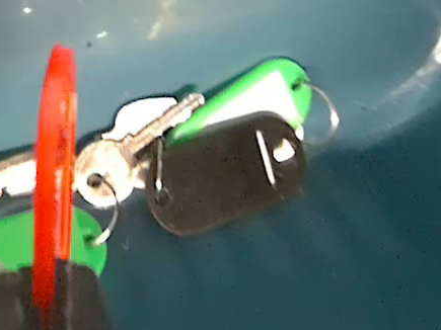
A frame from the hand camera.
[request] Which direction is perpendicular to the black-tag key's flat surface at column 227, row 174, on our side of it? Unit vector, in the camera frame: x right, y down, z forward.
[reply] (0.35, 0.29, -0.89)
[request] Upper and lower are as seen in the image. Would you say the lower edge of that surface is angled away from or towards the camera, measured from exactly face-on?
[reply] away
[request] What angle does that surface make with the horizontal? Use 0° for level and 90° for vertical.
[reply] 4°
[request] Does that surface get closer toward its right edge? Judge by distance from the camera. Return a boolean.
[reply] false
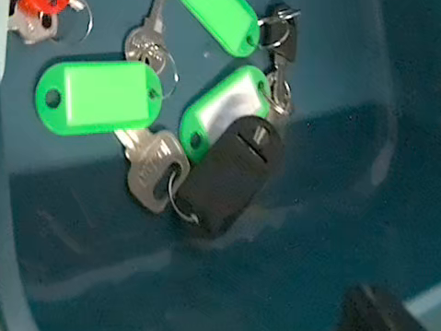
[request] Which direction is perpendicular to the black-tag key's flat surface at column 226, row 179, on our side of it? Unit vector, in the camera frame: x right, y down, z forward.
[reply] (0.63, -0.05, -0.77)
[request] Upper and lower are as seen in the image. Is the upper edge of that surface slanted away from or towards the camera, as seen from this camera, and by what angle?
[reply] away by 3°
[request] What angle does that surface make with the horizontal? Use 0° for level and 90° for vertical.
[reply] 9°
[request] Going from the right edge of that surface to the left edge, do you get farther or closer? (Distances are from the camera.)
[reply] closer
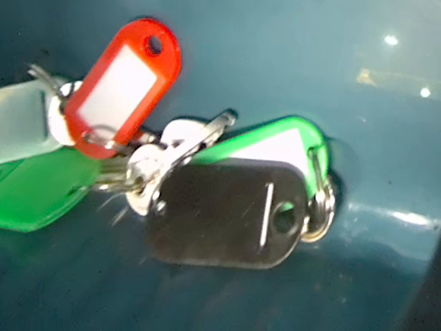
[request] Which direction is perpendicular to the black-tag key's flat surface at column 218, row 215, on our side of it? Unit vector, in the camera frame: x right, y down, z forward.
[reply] (-0.56, 0.23, -0.79)
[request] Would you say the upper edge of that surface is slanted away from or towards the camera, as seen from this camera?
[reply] towards
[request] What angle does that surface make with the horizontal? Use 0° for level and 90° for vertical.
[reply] 17°
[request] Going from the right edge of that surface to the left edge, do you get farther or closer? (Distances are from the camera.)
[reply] farther
